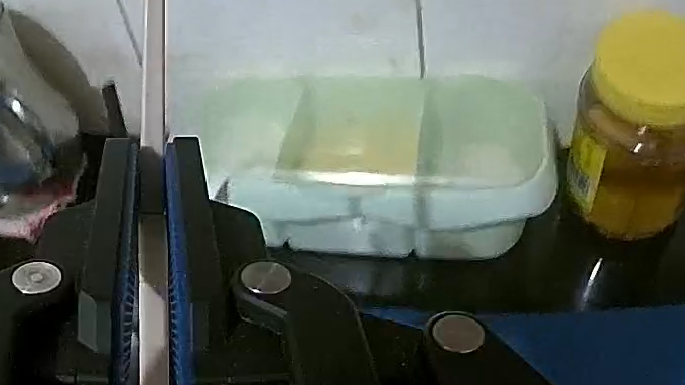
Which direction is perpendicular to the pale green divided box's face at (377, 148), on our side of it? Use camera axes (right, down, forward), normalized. (-0.09, -0.65, -0.75)
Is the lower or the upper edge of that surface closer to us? lower
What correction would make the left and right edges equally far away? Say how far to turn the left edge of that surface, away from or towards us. turn it towards us by 5 deg
